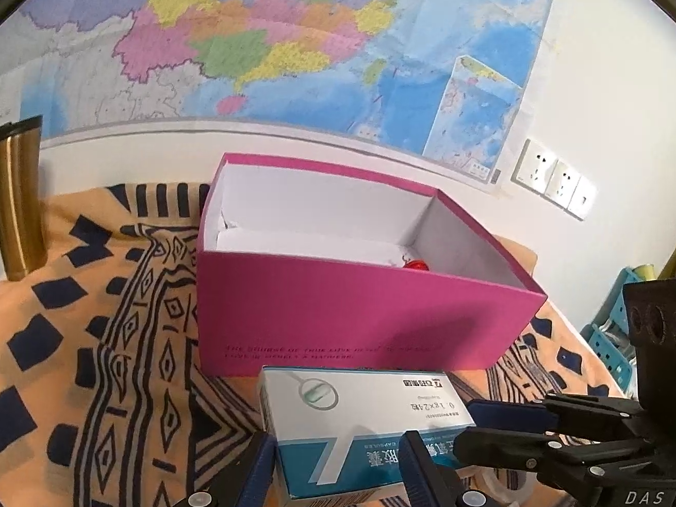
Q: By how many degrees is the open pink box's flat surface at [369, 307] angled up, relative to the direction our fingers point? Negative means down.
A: -36
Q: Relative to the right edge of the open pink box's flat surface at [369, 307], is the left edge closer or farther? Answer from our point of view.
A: closer
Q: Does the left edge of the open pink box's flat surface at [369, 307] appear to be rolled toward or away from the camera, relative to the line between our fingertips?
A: toward
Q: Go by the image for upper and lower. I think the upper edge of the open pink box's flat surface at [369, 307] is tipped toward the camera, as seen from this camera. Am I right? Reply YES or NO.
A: YES
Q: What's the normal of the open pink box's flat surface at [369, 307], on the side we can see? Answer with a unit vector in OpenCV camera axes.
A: (0.22, 0.53, -0.82)
